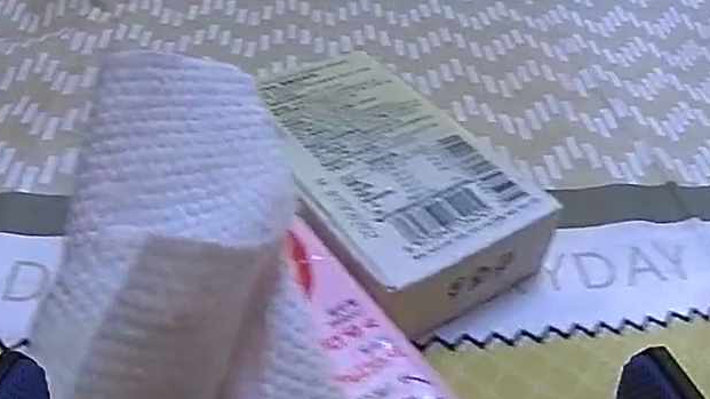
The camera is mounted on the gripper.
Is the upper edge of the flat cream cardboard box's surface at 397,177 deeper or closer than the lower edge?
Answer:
deeper
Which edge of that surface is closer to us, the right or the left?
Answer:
the left edge
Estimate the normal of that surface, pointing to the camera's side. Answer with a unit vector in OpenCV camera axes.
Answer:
(0.08, -0.74, -0.66)
